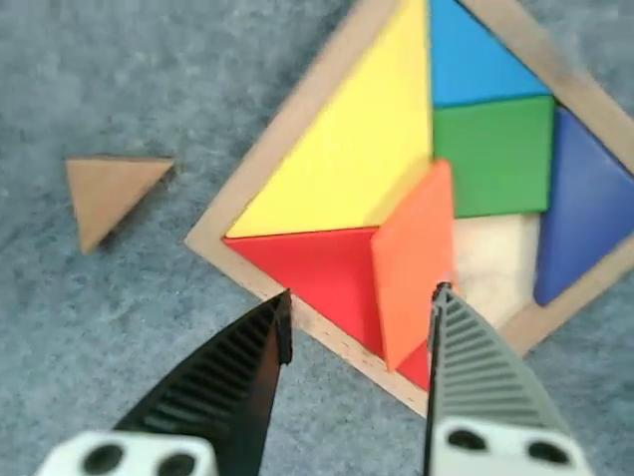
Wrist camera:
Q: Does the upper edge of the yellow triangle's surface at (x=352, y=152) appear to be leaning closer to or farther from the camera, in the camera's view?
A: Closer
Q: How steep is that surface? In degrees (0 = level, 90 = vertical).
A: 1 deg
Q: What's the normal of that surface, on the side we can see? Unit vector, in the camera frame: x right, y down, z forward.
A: [-0.05, 0.35, -0.93]
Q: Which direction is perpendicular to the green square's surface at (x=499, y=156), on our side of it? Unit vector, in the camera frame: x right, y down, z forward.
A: [-0.02, 0.33, -0.95]
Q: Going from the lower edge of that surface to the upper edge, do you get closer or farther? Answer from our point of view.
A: Closer
